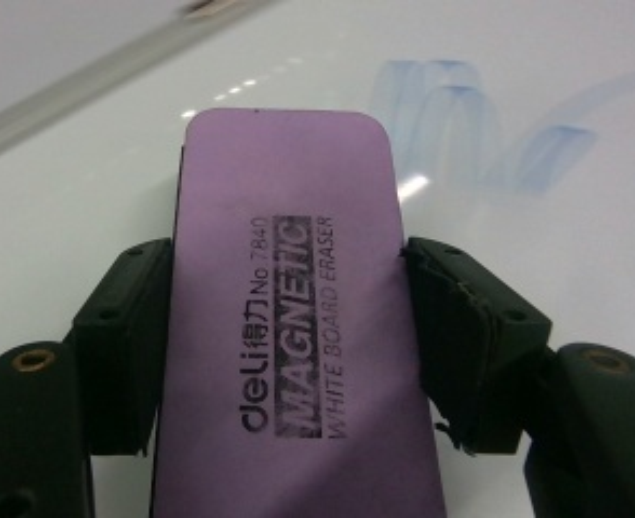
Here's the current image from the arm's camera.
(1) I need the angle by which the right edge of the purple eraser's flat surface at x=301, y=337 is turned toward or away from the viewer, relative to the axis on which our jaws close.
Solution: 2 degrees away
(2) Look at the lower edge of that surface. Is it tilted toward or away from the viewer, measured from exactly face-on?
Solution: toward
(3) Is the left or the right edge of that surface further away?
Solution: right
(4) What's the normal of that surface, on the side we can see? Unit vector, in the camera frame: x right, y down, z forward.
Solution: (0.17, -0.43, -0.89)
